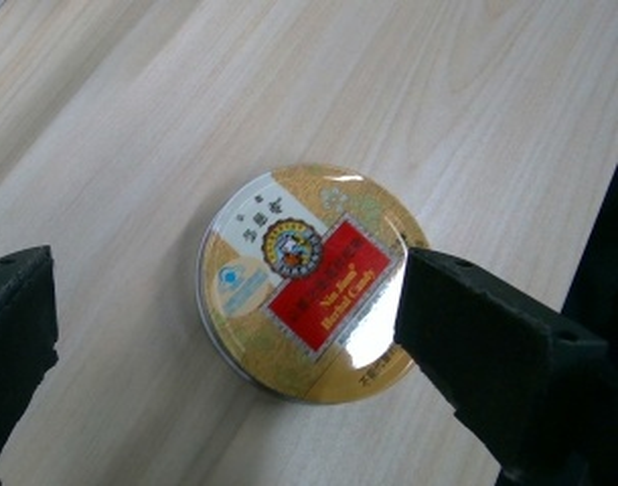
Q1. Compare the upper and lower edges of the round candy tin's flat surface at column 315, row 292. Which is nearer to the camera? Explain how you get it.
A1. Normal (right, down, forward): x=0.32, y=-0.25, z=-0.91
Result: the lower edge

